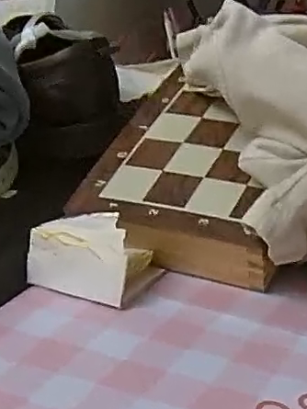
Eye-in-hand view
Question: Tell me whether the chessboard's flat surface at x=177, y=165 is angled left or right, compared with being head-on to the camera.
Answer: Left

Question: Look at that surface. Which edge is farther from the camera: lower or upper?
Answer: Upper

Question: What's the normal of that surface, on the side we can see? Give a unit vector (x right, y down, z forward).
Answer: [-0.18, -0.70, -0.69]

